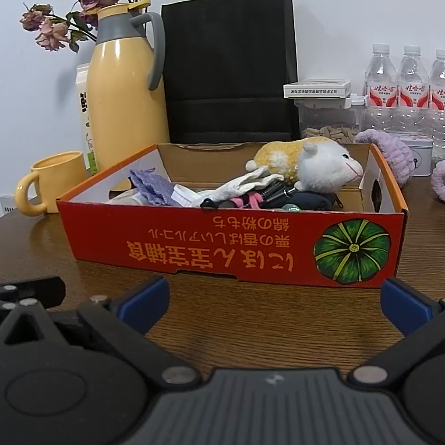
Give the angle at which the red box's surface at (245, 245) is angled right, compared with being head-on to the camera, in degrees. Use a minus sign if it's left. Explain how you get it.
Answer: Normal (right, down, forward): [-0.30, 0.48, -0.82]
Result: -16
